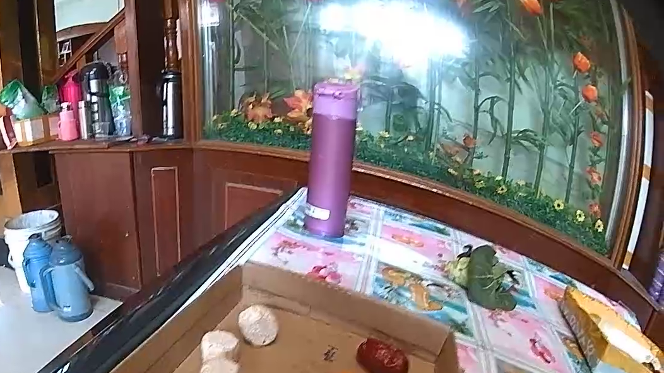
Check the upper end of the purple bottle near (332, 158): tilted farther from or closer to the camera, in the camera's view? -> closer
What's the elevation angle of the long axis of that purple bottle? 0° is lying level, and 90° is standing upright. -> 89°
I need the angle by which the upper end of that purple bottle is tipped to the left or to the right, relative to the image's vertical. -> right by 4°
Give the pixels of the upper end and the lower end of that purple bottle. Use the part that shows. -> (335, 78) and (324, 237)
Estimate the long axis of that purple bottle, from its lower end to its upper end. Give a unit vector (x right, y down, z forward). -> (0.13, -0.97, -0.22)
